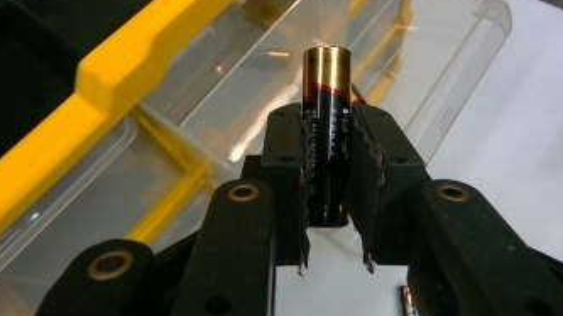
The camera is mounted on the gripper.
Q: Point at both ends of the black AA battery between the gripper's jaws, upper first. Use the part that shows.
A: (x=328, y=47) and (x=329, y=226)
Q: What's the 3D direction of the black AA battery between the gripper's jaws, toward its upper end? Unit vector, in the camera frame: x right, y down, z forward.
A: [0.00, -1.00, -0.05]
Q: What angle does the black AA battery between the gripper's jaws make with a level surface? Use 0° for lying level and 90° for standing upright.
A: 24°
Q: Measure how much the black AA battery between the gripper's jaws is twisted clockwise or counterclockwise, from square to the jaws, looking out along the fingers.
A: 0°
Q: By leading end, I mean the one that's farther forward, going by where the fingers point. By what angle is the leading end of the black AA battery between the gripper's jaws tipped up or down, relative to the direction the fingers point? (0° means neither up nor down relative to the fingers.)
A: 70° up
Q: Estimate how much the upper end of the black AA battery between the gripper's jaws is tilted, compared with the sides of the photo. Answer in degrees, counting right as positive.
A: 0
